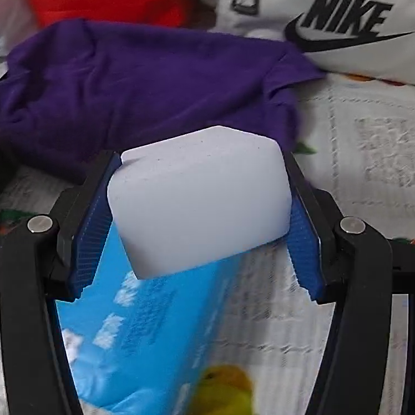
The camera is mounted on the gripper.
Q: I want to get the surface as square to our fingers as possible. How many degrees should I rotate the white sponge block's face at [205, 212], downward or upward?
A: turn it down by 24°
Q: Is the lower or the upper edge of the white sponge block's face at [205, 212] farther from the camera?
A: lower
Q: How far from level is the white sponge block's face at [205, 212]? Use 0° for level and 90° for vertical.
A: 43°
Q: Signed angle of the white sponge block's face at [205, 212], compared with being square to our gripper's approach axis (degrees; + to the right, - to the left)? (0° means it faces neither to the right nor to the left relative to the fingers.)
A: 0
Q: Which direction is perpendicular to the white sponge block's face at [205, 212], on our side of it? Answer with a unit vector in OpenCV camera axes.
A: x=0.03, y=0.24, z=-0.97
